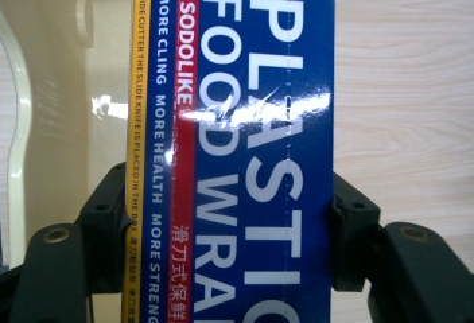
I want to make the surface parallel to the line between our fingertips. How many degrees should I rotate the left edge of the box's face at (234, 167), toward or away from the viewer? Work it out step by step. Normal (right, down, forward): x=0.20, y=-0.06, z=-0.98
Line between the fingertips: x=0.99, y=0.00, z=0.16
Result: Turn it away from the viewer by 2°.
